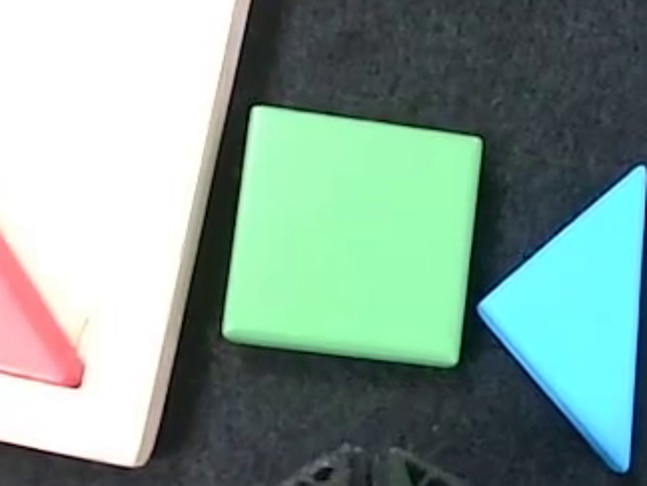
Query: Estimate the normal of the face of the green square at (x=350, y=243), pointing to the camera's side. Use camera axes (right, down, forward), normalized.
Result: [-0.07, -0.18, -0.98]
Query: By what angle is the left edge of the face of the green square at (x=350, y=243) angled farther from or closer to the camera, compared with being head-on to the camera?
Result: Farther from the camera by 2 degrees.
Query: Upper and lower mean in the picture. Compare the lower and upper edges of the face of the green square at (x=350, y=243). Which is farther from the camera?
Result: The upper edge.
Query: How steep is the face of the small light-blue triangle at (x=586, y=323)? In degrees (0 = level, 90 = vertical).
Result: 1 degree.
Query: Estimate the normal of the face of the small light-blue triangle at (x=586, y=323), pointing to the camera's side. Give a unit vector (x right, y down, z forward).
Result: [-0.08, -0.18, -0.98]
